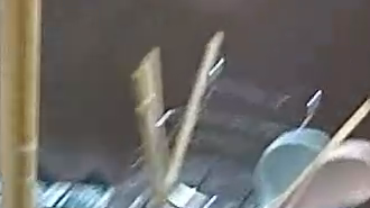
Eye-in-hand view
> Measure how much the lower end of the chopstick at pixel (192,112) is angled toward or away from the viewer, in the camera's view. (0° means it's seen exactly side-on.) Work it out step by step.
Ends: lower (165,192); upper (217,31)
Axis, upper to lower (right, down, forward): (-0.30, 0.95, 0.10)
Result: 6° away
